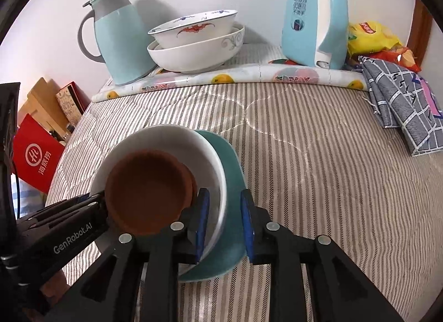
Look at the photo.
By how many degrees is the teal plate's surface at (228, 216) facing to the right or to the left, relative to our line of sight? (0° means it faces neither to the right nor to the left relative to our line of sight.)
11 deg left.
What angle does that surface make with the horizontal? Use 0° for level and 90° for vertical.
6 deg.
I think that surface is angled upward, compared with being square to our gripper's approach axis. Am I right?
Yes.
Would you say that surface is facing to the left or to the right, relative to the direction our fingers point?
Left.
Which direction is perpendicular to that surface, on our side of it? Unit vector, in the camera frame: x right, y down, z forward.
[-0.24, -0.42, -0.88]
